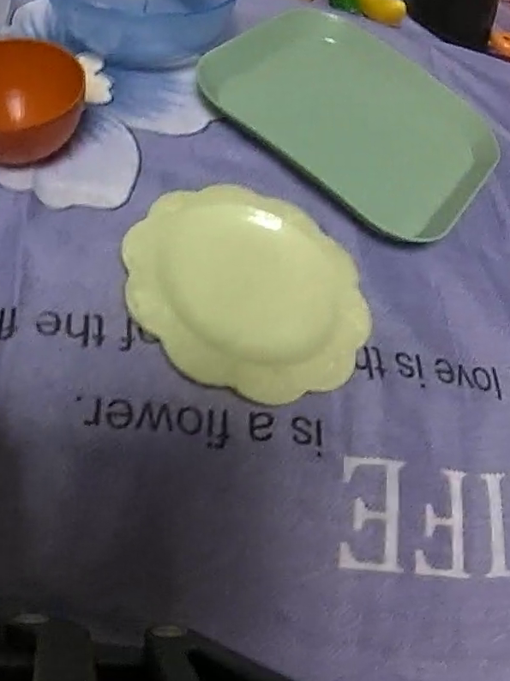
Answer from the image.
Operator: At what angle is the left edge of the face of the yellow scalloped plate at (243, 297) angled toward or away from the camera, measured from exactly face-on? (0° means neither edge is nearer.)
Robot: 17 deg toward
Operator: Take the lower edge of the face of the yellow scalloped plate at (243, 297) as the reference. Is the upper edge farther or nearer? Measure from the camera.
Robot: farther
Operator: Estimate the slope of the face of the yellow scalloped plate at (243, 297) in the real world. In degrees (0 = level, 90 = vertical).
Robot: 1 deg
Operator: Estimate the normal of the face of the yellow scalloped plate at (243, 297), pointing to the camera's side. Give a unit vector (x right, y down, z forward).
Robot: [0.26, -0.51, -0.82]
